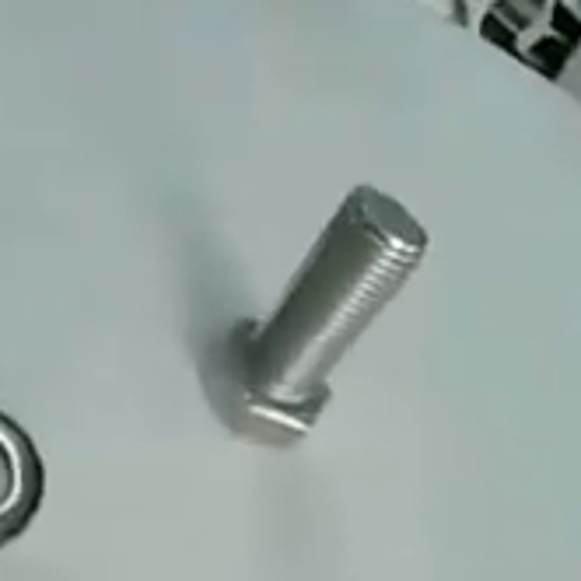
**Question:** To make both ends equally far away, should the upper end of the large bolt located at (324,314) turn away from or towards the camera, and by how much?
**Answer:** turn it 35 deg away from the camera

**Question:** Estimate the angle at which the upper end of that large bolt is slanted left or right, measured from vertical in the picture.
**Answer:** 32 deg right

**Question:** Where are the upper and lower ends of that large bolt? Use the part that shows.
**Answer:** (392,199) and (248,427)

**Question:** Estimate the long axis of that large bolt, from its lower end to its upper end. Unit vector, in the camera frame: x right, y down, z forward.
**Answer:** [0.44, -0.70, -0.56]

